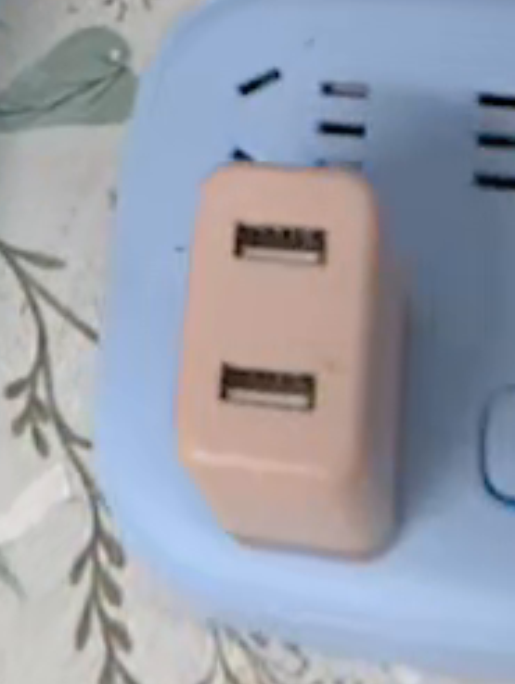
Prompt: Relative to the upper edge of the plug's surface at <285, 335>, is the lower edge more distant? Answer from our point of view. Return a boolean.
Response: False

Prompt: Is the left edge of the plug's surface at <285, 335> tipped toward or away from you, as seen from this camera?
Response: Away from me

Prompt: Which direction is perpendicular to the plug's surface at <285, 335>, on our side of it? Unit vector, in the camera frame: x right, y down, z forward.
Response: (-0.17, -0.26, -0.95)

